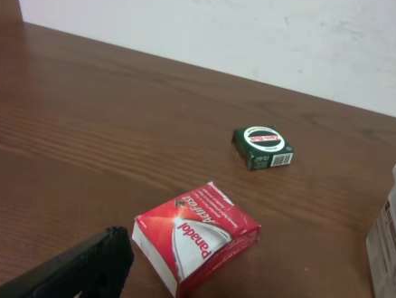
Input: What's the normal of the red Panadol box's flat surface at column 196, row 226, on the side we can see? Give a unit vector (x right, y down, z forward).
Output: (0.03, -0.81, -0.59)
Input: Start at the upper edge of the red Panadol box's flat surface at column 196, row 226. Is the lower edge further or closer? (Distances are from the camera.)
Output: Closer
